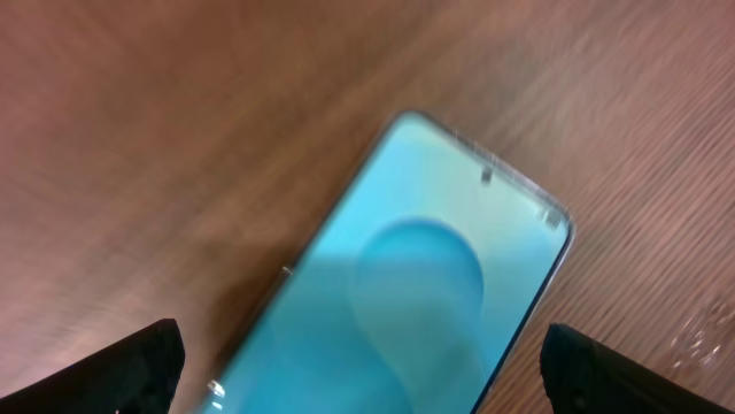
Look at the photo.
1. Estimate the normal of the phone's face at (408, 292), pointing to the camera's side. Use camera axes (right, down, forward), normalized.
(0.13, -0.10, -0.99)
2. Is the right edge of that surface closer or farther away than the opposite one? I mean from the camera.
Farther away
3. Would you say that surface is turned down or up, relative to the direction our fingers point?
Up
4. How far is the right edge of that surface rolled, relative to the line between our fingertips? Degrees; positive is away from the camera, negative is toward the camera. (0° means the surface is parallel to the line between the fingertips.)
7
